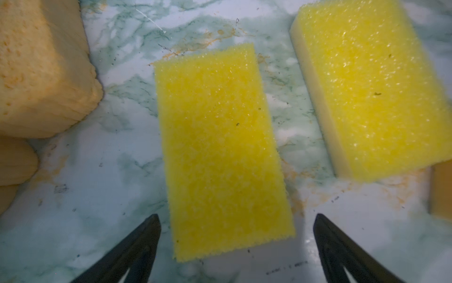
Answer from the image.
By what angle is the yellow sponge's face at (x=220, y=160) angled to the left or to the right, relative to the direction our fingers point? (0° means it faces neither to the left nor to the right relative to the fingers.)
left by 2°
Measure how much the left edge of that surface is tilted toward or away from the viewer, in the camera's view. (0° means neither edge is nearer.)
away by 6°
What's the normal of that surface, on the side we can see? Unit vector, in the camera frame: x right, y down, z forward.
[-0.08, -0.12, -0.99]
